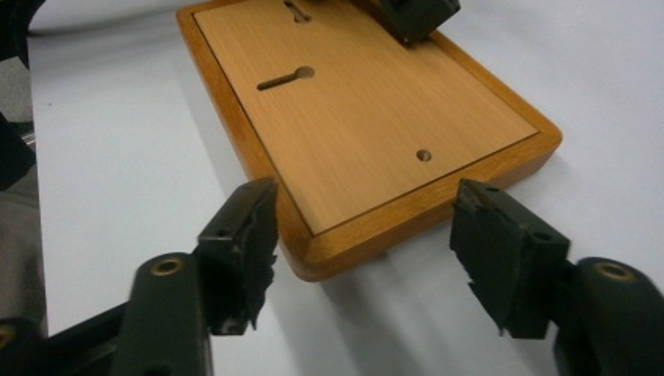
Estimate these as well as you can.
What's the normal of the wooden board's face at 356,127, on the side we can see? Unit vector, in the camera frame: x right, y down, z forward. x=-0.05, y=-0.54, z=-0.84
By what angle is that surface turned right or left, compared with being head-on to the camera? 0°
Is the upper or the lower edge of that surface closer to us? Lower
